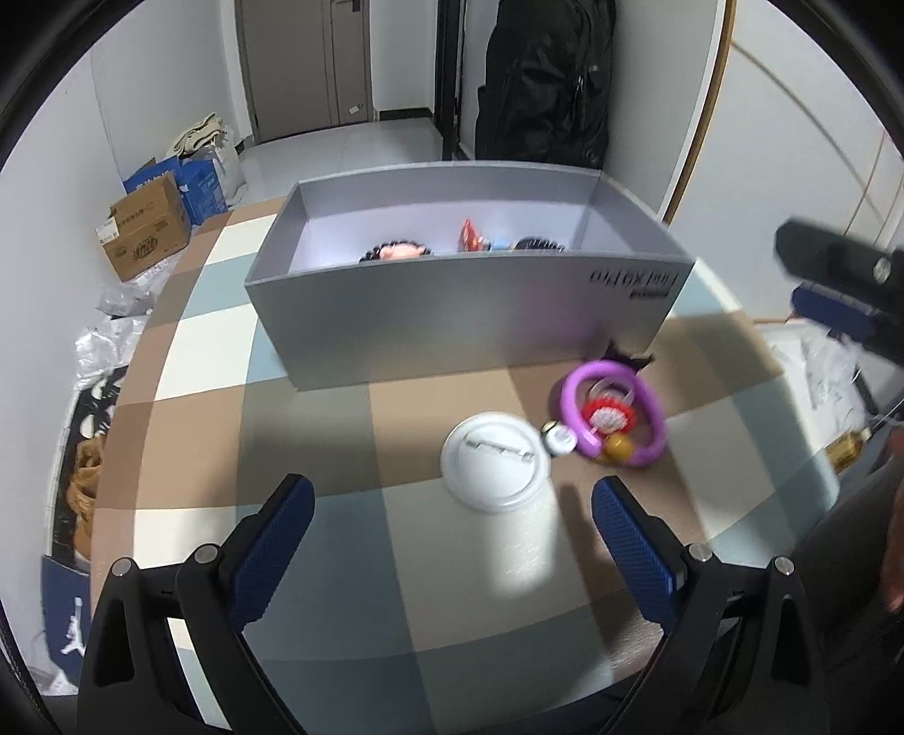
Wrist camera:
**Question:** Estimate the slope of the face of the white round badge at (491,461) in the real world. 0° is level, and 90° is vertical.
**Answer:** 3 degrees

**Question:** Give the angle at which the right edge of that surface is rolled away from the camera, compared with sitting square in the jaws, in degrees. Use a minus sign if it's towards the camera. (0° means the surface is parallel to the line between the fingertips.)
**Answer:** 0

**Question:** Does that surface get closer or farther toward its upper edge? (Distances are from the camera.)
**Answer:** farther

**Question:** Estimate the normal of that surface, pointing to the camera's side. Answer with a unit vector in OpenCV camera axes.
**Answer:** (0.02, -0.56, -0.83)

